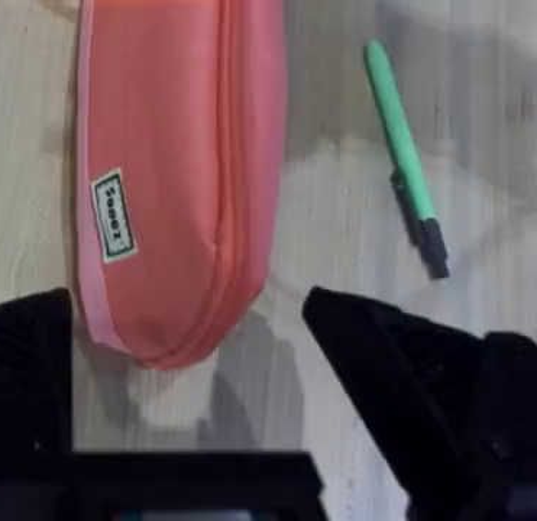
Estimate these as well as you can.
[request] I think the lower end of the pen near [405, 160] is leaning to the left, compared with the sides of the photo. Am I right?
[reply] nope
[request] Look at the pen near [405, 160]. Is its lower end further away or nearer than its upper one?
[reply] nearer
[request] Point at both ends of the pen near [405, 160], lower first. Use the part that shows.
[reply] [437, 278] and [372, 41]
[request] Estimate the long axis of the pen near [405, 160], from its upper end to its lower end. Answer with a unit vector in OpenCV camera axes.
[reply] x=0.19, y=0.97, z=-0.15
